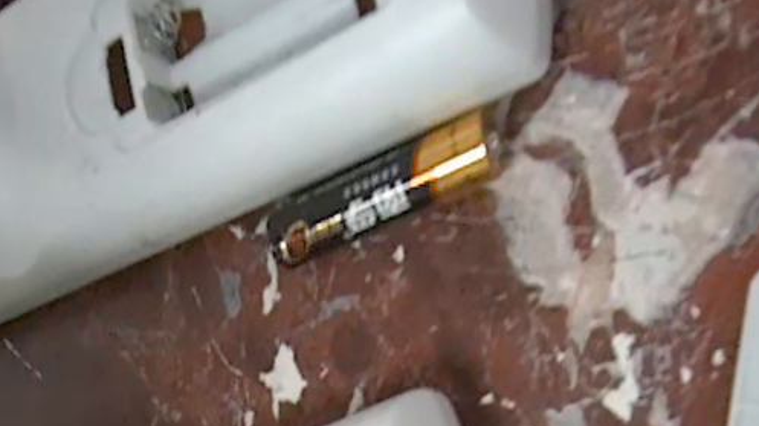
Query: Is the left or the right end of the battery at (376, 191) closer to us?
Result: the right end
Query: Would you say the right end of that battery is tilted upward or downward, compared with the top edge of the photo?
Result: upward
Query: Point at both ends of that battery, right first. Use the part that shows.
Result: (490, 138) and (268, 240)
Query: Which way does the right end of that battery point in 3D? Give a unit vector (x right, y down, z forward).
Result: (0.85, -0.31, -0.42)
